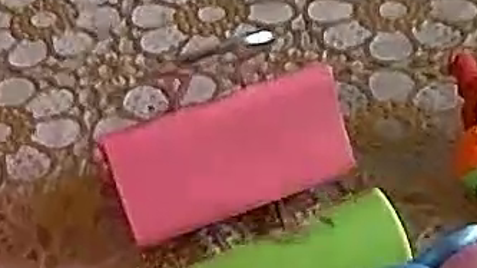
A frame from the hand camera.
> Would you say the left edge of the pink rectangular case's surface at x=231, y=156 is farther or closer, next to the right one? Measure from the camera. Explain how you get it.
Normal (right, down, forward): x=0.25, y=0.30, z=-0.92
Result: Closer.
